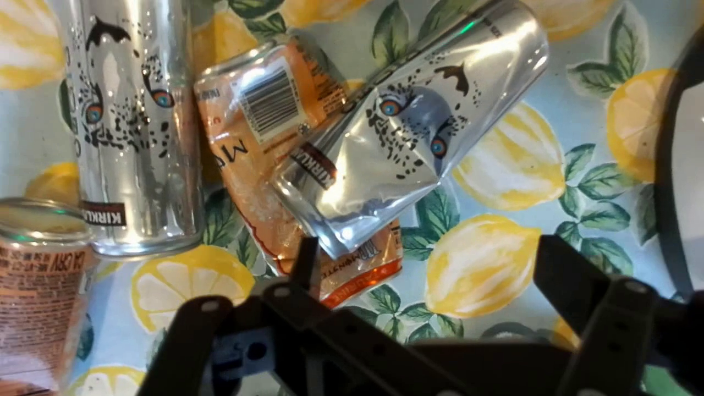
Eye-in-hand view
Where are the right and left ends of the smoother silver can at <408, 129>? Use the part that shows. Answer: <534, 16> and <301, 225>
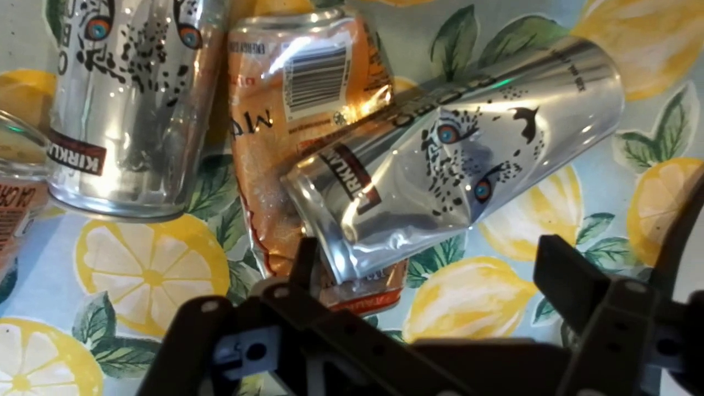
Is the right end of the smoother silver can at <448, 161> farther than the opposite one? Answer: yes
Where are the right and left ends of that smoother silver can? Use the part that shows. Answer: <616, 69> and <310, 235>
